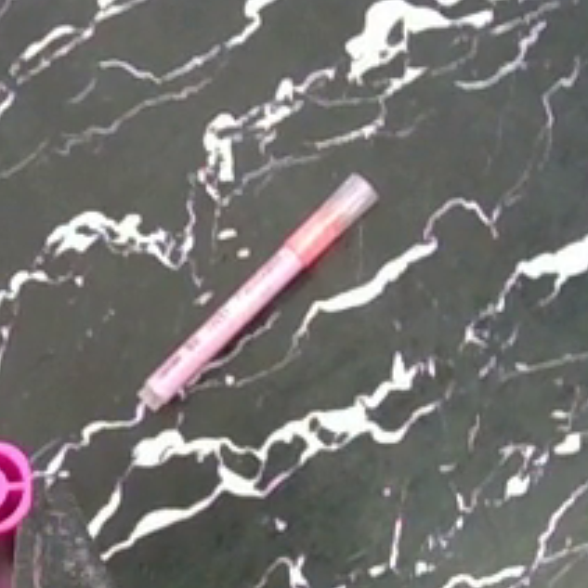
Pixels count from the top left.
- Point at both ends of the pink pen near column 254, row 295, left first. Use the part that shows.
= column 144, row 404 and column 367, row 183
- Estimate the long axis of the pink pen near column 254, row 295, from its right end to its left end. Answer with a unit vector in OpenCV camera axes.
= x=-0.70, y=0.70, z=-0.13
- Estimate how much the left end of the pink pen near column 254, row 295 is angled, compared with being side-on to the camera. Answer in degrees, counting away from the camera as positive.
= -6
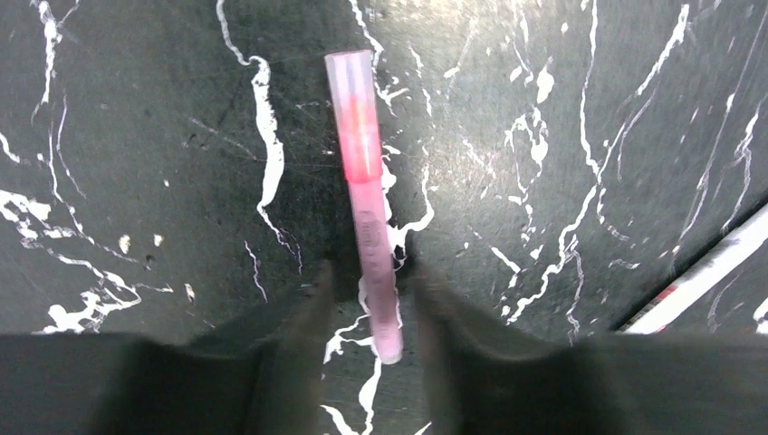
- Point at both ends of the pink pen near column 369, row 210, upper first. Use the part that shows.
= column 347, row 52 and column 390, row 364
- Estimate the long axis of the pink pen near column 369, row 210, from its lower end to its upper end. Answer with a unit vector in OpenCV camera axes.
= x=-0.11, y=-0.89, z=-0.44
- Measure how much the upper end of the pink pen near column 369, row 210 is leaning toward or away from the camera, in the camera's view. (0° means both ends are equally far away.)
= toward by 29°
